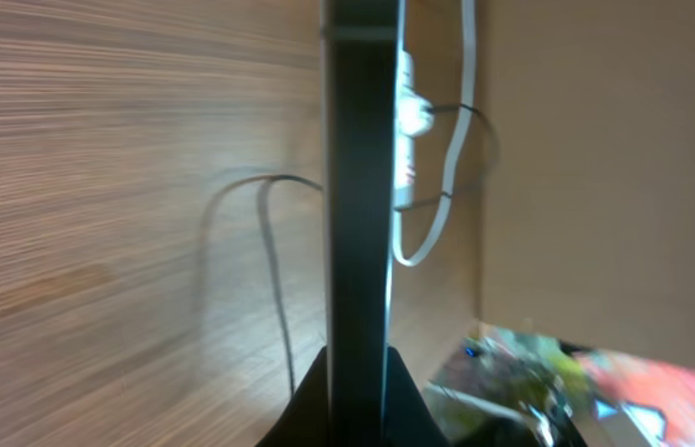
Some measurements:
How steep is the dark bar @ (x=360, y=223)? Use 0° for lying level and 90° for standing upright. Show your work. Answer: Ends: upper (x=359, y=0); lower (x=360, y=446)
Axis, lower to upper (right, down, forward): (-0.01, -0.95, -0.33)
Up: (0.79, 0.11, -0.61)
Result: 5 degrees.
